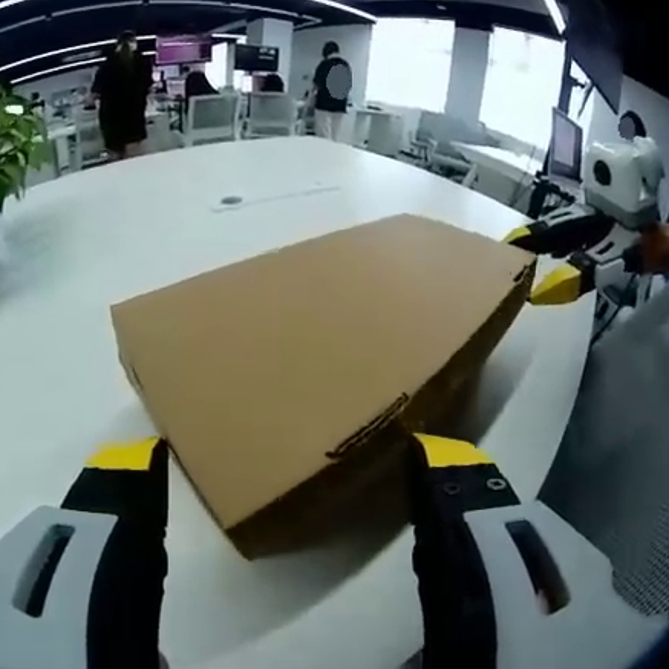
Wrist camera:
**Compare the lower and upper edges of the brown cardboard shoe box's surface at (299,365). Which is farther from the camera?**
the upper edge

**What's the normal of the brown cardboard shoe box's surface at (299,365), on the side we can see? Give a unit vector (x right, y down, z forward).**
[0.04, -0.76, -0.64]

